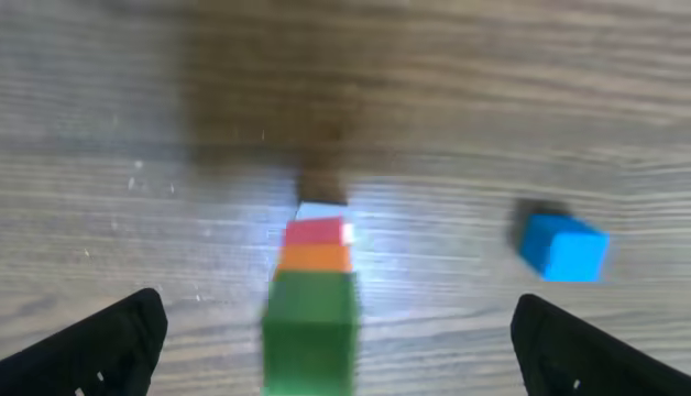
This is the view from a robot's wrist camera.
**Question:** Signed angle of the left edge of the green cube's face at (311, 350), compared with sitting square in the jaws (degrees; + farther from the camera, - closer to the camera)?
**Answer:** 1

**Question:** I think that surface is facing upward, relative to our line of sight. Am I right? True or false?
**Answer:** false

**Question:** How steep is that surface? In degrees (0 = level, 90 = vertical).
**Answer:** 7 degrees

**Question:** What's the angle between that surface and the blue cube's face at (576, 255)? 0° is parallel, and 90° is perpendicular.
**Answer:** 6 degrees

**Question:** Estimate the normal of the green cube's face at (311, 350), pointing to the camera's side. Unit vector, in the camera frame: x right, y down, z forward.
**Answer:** x=-0.01, y=0.17, z=-0.98

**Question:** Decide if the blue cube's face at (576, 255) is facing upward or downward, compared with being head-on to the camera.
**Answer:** downward

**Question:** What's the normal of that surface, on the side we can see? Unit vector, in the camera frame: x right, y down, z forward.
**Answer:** x=0.00, y=0.28, z=-0.96

